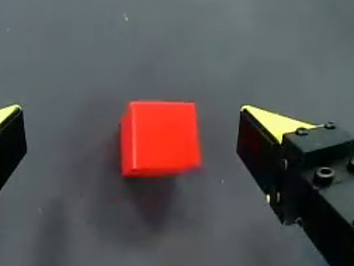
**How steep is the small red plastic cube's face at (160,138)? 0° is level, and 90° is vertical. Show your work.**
Normal (right, down, forward): x=0.29, y=-0.26, z=-0.92
Up: x=0.31, y=-0.27, z=-0.91
Result: 1 deg

